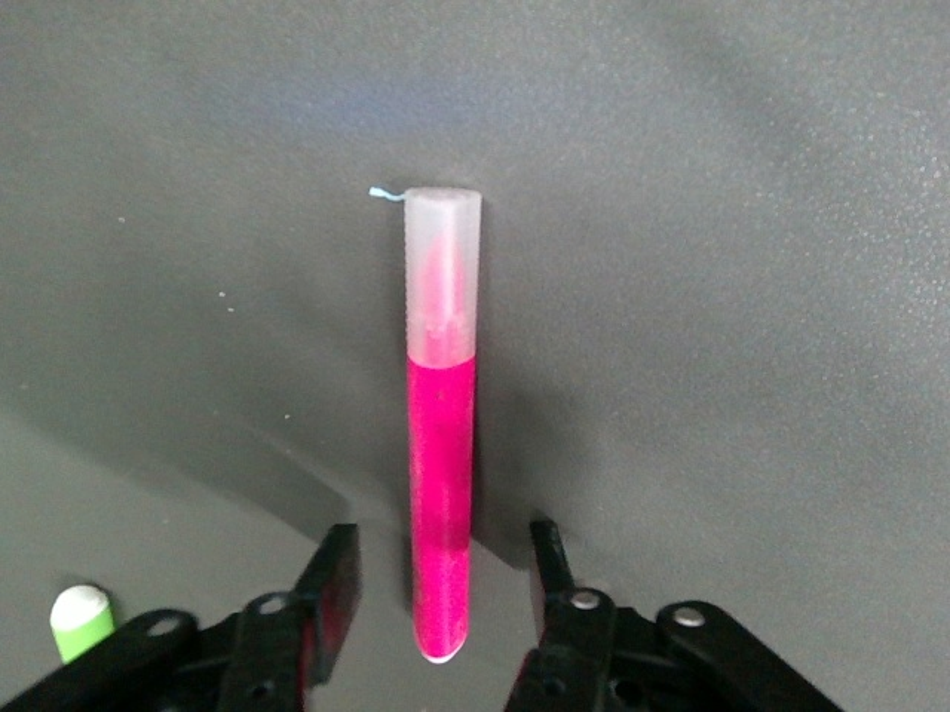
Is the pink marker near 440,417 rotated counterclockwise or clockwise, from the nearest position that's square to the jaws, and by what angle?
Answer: CW by 3 degrees
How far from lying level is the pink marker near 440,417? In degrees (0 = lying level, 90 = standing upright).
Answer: 1 degree
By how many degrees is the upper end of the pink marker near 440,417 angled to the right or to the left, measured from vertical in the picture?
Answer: 0 degrees
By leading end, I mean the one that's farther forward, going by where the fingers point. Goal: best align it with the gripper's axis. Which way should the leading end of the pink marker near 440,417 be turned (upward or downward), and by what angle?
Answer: turn it up by 71 degrees
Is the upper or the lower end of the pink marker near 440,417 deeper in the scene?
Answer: lower
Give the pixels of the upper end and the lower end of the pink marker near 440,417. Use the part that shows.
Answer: 440,188 and 441,662
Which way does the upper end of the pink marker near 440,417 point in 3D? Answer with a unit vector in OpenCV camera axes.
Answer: x=0.02, y=-0.92, z=-0.40
